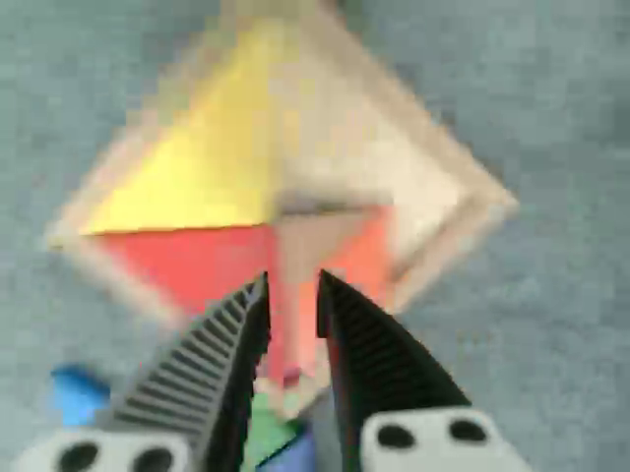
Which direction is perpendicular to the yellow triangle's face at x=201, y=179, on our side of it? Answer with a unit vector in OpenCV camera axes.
(-0.02, 0.21, -0.98)
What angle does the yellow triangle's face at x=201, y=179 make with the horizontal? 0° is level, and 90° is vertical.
3°
